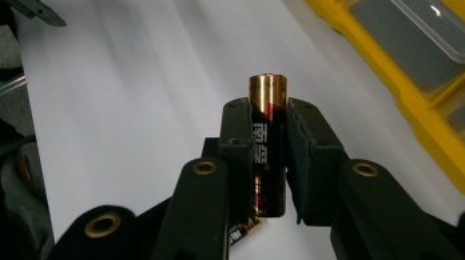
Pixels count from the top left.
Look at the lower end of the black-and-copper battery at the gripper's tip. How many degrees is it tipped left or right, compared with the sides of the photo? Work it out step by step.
Ends: lower (272, 216); upper (267, 73)
Result: Right by 2°.
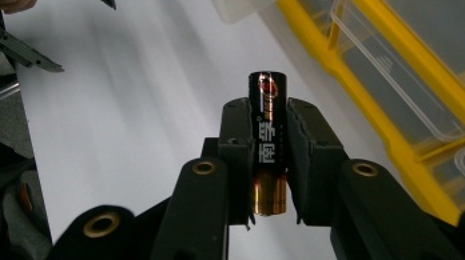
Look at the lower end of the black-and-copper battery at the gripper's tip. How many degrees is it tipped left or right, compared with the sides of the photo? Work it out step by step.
Ends: lower (270, 215); upper (268, 72)
Result: Right by 1°.
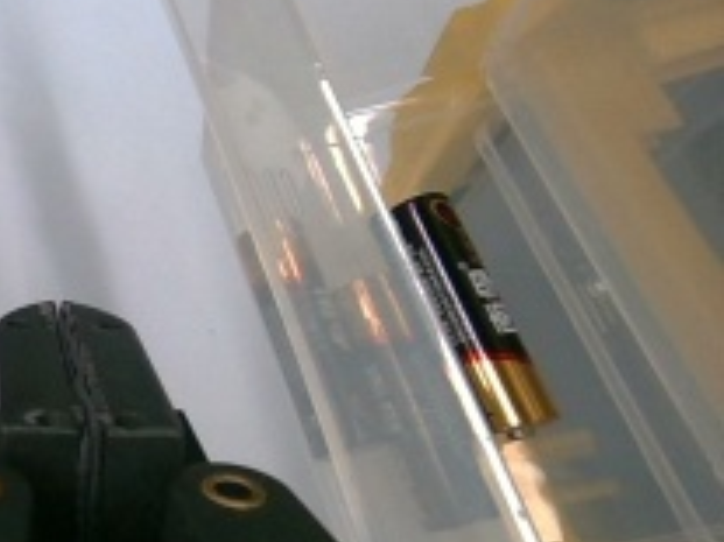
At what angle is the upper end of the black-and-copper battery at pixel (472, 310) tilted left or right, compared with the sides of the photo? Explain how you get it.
Ends: upper (415, 196); lower (534, 432)
Result: Left by 27°.
